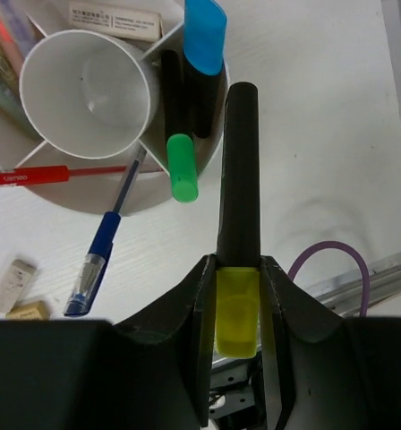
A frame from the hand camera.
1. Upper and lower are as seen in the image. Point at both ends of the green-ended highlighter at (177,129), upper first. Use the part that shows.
(169,50) and (185,202)
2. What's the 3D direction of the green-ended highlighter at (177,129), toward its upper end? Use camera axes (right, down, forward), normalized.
x=-0.11, y=-0.90, z=0.43
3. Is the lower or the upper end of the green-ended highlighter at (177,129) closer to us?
lower
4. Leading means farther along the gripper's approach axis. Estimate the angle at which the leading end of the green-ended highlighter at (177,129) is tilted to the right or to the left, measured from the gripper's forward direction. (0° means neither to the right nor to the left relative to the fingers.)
10° left
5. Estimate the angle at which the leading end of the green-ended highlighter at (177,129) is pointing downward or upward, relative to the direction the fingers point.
16° up
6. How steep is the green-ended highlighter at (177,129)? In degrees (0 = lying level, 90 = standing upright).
48°
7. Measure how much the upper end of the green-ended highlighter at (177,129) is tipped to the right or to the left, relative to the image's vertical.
6° left
